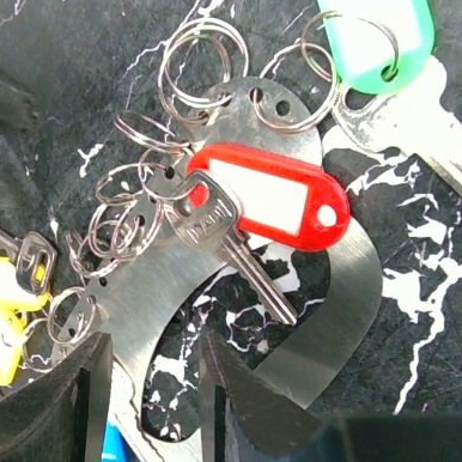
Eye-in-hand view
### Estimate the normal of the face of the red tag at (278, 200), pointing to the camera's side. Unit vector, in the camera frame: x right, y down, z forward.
[-0.47, 0.20, -0.86]

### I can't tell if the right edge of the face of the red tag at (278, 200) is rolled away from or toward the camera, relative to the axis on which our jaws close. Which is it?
toward

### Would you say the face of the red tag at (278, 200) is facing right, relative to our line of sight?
no

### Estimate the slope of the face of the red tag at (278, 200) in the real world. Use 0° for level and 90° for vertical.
4°

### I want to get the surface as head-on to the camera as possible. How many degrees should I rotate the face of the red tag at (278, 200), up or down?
turn it 9° up

